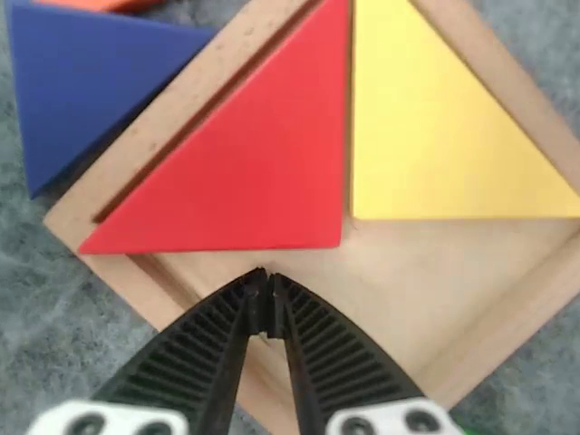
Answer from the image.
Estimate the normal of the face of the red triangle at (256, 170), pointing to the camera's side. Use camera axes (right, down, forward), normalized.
x=0.07, y=0.15, z=-0.99
